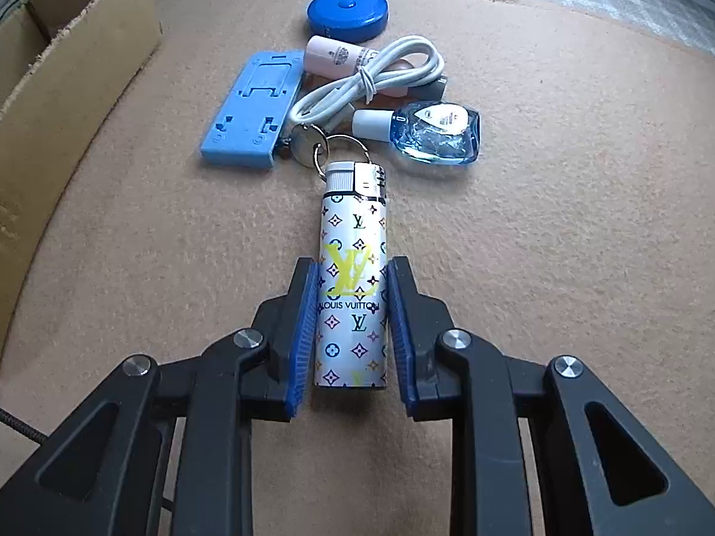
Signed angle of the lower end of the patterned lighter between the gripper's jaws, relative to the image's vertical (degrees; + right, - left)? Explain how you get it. Ends: lower (x=350, y=387); upper (x=351, y=161)
Result: 0
